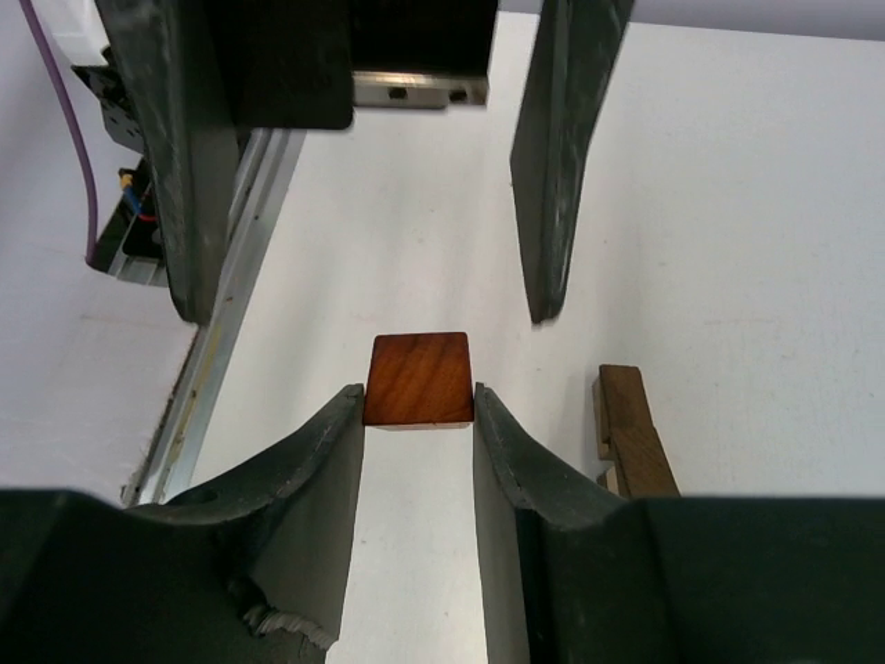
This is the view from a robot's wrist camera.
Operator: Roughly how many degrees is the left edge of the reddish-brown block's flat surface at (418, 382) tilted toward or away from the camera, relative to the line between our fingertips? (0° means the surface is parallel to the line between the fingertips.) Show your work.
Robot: Normal (right, down, forward): (0.01, -0.81, -0.58)
Line between the fingertips: (1.00, 0.01, 0.00)
Result: 0°.
